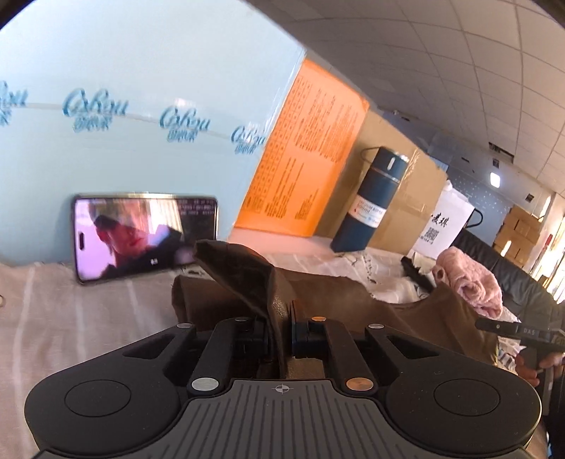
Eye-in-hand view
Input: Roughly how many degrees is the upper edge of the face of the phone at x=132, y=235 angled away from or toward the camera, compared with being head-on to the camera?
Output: toward by 3°
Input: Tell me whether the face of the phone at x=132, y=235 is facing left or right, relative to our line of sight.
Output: right
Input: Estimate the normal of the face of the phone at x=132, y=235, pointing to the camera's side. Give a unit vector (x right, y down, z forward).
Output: [0.81, 0.04, -0.58]
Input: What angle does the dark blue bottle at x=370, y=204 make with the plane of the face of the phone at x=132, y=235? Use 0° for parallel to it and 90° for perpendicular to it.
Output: 28°
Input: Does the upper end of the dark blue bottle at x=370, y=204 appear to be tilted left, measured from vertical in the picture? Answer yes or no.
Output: no
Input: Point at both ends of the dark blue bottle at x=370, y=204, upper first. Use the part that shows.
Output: x=396, y=151 and x=342, y=256
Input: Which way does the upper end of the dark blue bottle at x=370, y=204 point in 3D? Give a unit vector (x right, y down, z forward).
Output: [0.38, -0.86, -0.34]
